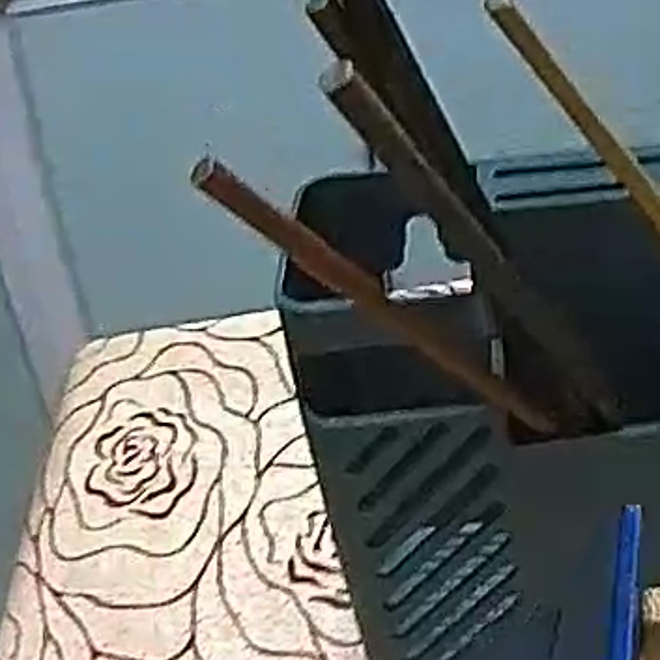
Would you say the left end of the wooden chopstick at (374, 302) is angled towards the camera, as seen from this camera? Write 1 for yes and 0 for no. 1
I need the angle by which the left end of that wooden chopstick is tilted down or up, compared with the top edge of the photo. up by 37 deg
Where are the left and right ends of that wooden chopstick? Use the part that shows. (197, 163) and (555, 436)
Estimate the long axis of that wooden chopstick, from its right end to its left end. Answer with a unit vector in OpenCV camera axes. x=-0.66, y=-0.46, z=-0.60
